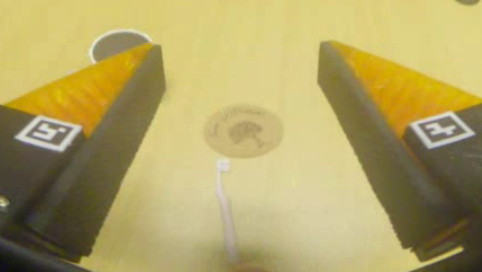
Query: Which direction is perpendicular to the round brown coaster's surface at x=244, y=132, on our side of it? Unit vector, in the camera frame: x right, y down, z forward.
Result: [-0.09, -0.48, -0.87]
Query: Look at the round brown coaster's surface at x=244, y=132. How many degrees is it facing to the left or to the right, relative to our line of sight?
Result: To the left by 5°.
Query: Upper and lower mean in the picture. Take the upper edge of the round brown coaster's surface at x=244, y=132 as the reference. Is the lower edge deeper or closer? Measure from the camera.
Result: Closer.
